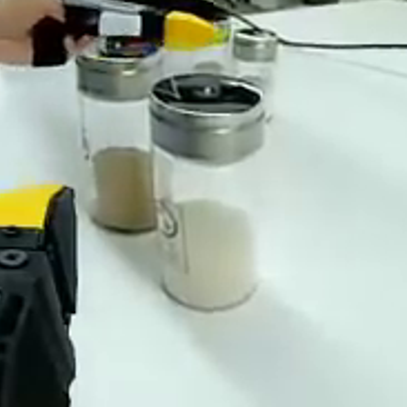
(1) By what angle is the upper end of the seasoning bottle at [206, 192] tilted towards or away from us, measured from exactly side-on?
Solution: 36 degrees towards
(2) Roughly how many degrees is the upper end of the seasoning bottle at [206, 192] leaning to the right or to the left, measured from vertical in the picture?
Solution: 2 degrees right
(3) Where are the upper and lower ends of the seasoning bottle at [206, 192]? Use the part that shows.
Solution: [212, 74] and [205, 310]
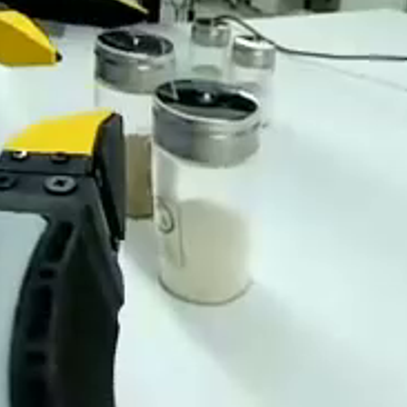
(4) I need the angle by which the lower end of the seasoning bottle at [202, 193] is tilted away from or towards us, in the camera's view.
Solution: 36 degrees away
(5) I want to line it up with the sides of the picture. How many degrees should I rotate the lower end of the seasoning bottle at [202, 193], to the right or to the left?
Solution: Turn it 2 degrees right
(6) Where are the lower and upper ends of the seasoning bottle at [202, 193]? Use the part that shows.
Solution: [203, 303] and [209, 81]
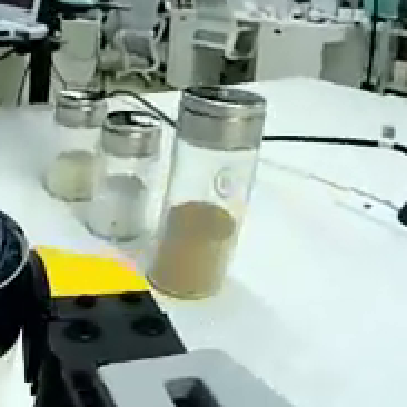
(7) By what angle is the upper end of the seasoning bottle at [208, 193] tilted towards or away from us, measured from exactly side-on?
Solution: 24 degrees towards
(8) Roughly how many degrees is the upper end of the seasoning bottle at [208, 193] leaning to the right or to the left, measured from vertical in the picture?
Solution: 11 degrees right
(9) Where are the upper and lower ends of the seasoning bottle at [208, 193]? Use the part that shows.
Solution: [223, 87] and [182, 297]
